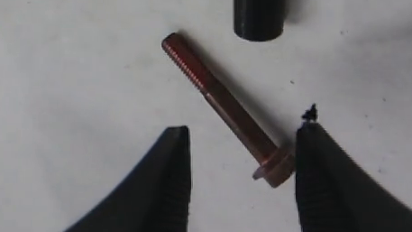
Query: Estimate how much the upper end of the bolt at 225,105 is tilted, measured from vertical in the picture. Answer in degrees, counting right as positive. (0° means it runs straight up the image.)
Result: -40
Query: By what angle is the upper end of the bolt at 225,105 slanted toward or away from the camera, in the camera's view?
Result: 6 deg away from the camera.
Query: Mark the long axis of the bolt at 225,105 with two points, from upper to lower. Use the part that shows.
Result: 167,36 and 287,179
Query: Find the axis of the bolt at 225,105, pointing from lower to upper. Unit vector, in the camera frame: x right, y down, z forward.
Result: [-0.64, -0.76, 0.10]
